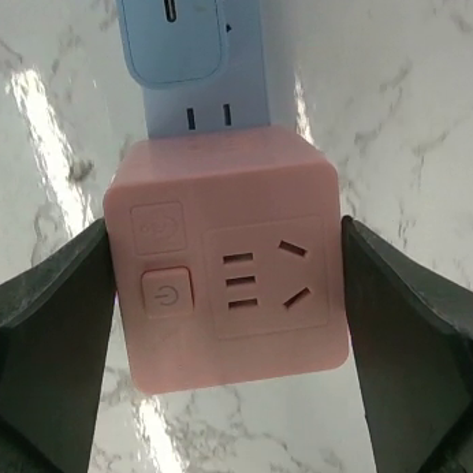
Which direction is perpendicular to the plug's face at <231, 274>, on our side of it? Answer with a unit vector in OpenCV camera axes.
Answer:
x=0.11, y=0.35, z=-0.93
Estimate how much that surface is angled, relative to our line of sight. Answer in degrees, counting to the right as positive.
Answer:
6
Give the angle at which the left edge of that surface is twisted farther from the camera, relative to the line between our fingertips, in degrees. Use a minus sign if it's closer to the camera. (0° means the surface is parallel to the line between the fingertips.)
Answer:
-6
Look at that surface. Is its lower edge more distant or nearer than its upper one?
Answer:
More distant.
